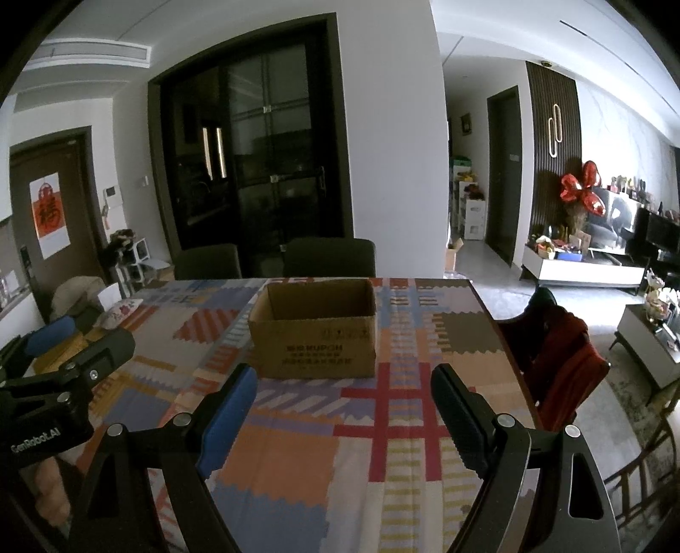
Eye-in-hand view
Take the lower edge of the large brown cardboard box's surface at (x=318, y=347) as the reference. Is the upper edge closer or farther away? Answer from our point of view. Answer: Closer
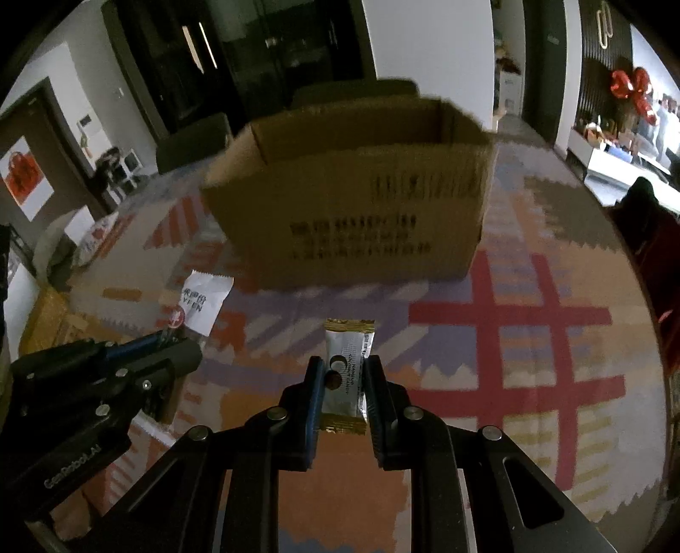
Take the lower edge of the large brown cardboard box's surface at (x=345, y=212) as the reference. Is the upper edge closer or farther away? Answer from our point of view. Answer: Closer
